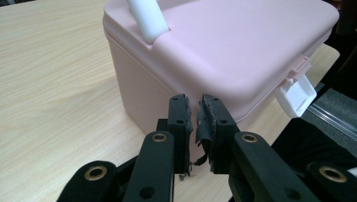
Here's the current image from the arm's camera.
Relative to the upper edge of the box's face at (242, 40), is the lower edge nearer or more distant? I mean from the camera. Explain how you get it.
Normal (right, down, forward): [0.11, -0.55, -0.83]
Result: Nearer
